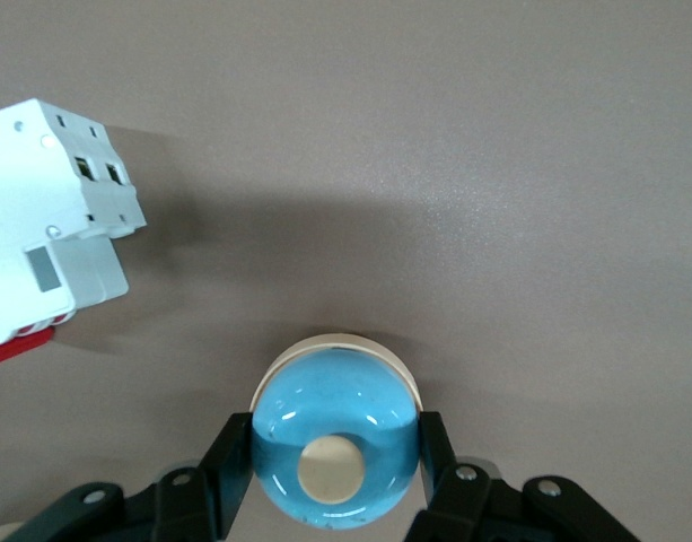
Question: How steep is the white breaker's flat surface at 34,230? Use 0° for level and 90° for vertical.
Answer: 2°

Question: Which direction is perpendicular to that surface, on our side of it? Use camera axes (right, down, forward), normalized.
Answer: [0.01, 0.12, -0.99]

